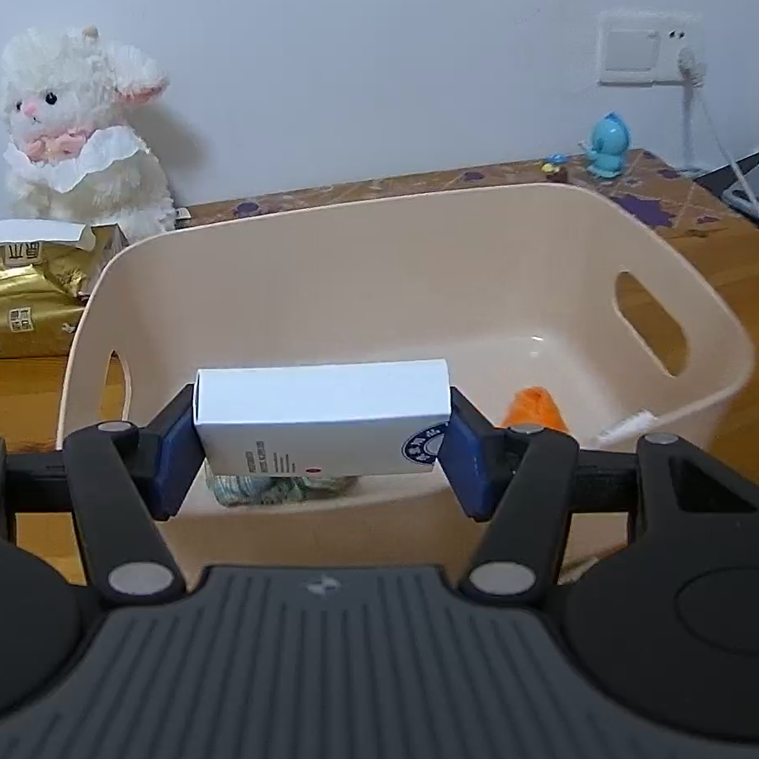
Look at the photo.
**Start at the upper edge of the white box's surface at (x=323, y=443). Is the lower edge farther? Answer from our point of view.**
Yes

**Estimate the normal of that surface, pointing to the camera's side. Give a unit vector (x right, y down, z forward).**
(0.10, 0.73, -0.68)

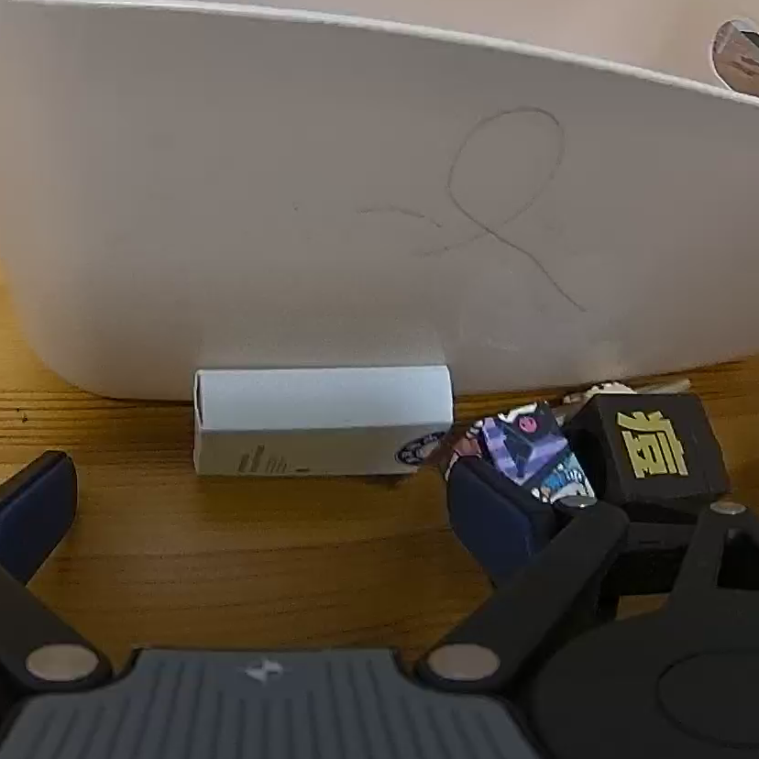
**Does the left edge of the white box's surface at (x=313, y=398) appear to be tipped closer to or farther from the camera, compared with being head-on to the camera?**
Closer

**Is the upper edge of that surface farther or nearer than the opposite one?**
Farther

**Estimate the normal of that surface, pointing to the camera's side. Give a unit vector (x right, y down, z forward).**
(0.26, -0.32, -0.91)

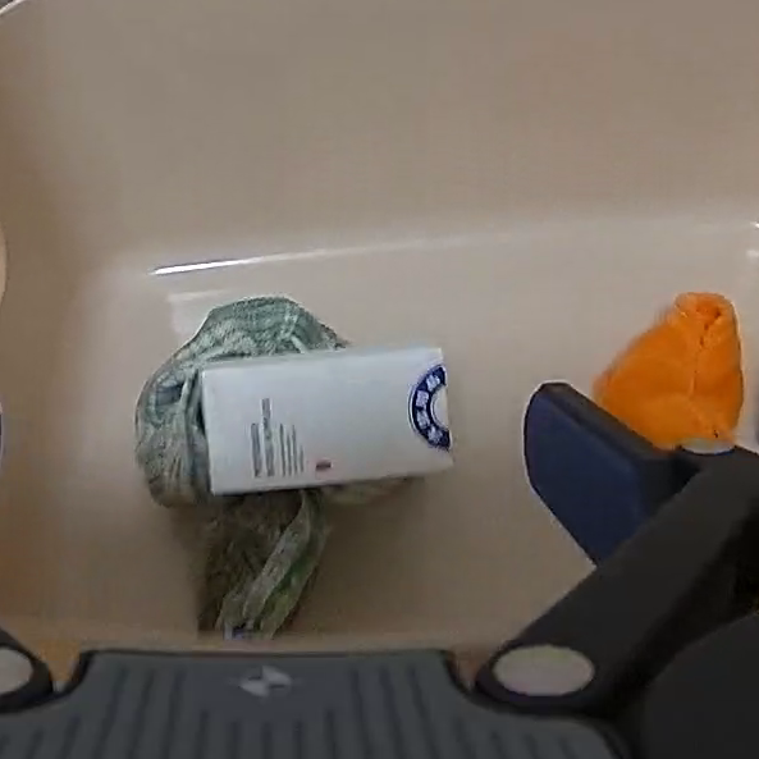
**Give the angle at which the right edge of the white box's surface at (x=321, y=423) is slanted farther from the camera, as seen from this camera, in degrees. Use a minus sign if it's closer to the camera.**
6

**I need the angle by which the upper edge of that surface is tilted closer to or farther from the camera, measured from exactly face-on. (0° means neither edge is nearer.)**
Closer by 6°

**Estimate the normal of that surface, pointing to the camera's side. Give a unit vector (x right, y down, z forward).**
(0.16, 0.06, -0.99)

